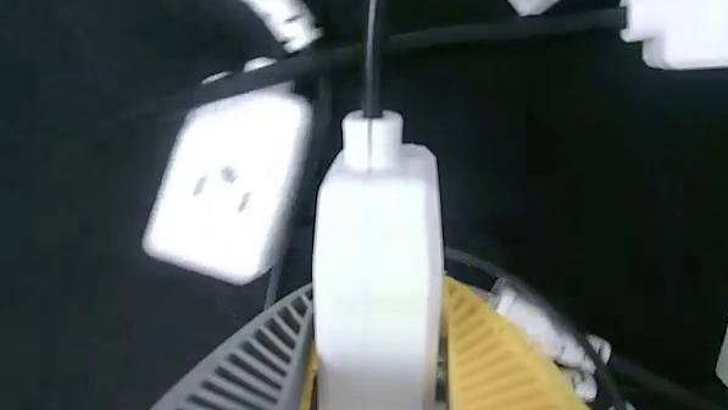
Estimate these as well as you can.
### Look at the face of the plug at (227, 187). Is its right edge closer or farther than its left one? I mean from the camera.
closer

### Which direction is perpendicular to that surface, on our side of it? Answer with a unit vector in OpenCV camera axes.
[-0.09, 0.05, -0.99]

